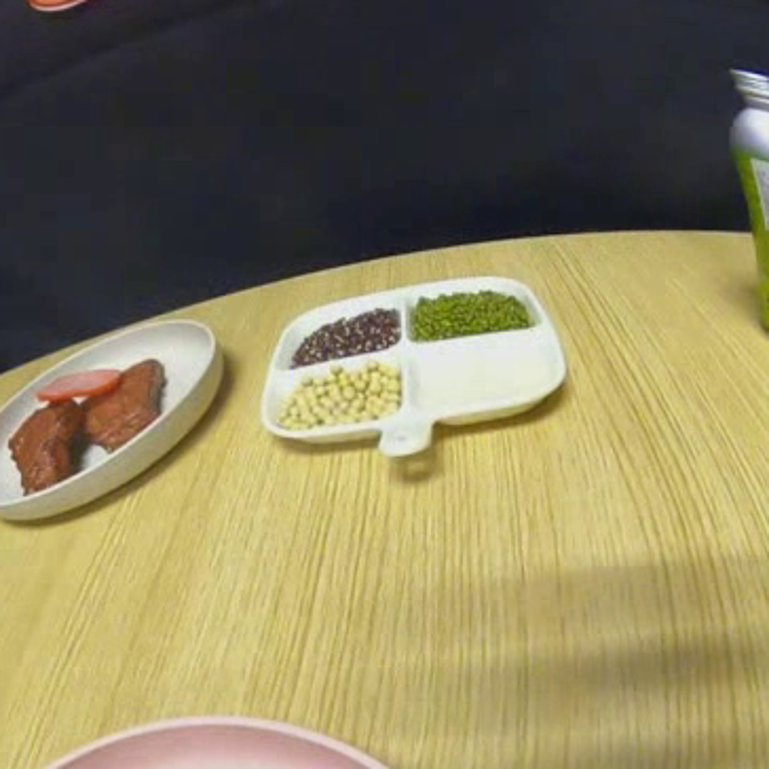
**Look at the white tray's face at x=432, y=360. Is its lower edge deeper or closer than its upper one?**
Closer

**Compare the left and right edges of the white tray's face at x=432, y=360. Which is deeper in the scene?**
Left

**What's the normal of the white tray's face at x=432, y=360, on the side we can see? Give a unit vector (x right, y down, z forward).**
x=-0.32, y=-0.79, z=-0.51

